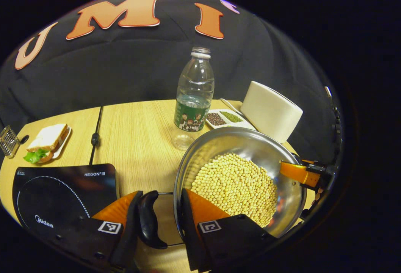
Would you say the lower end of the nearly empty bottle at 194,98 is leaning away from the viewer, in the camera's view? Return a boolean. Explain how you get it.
Ends: lower 181,149; upper 202,47
Axis, upper to lower (right, down, forward): [-0.26, 0.78, 0.57]
Result: True
